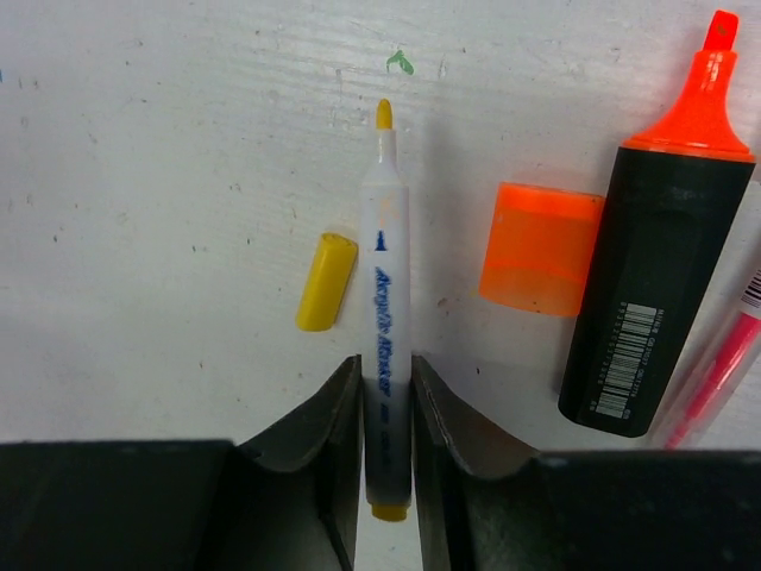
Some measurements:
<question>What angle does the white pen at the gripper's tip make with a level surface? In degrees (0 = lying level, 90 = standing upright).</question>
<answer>6°</answer>
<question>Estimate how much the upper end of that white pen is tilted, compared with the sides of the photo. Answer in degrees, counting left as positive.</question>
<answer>1</answer>
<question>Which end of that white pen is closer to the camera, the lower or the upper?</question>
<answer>the upper end</answer>
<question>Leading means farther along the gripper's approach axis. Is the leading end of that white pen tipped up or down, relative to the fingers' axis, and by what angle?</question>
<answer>50° up</answer>
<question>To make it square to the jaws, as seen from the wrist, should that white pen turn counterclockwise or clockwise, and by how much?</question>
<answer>turn it 1° clockwise</answer>
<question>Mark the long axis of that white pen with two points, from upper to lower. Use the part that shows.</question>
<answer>381,100 and 389,520</answer>
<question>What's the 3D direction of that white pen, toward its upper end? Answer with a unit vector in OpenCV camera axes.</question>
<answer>x=-0.02, y=-0.99, z=-0.16</answer>
